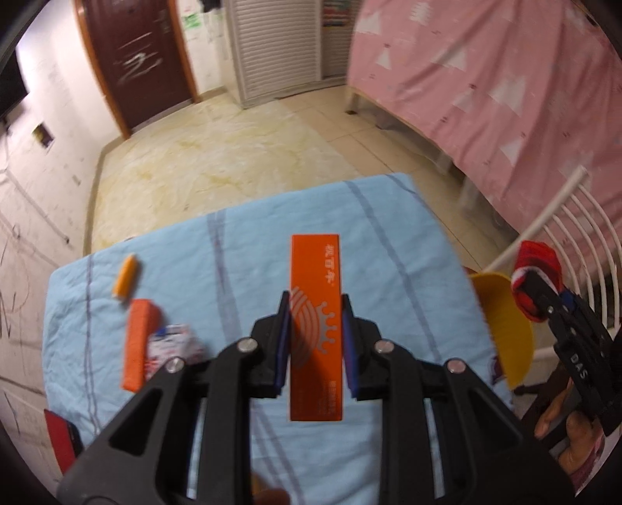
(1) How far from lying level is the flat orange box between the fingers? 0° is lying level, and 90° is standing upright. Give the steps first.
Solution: Ends: upper [314, 234]; lower [317, 421]
Axis, lower to upper (right, down, forward): [0.00, -0.94, 0.35]
Up: [-0.01, -0.47, -0.88]
Result: 7 degrees.
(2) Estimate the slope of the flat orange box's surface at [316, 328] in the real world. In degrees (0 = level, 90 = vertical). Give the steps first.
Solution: Normal (right, down, forward): [0.00, -0.35, -0.94]
Up: [-0.01, -0.47, -0.88]
Result: 8 degrees.
